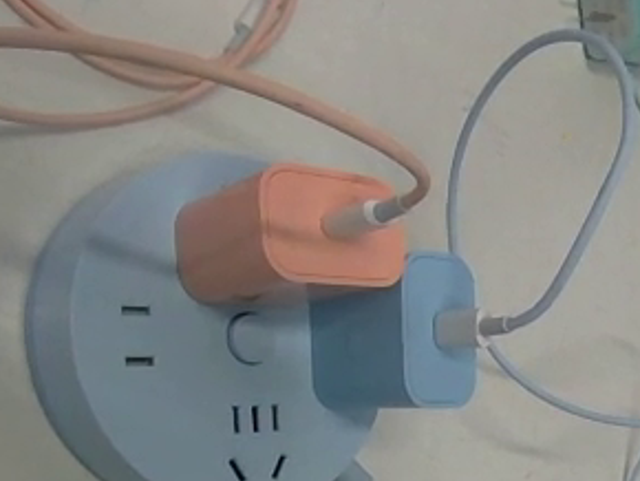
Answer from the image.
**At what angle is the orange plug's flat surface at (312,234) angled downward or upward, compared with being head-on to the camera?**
11° up

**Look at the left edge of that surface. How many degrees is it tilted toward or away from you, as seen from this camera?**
35° toward

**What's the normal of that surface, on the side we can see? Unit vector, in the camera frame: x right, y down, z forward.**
x=0.57, y=-0.15, z=-0.81

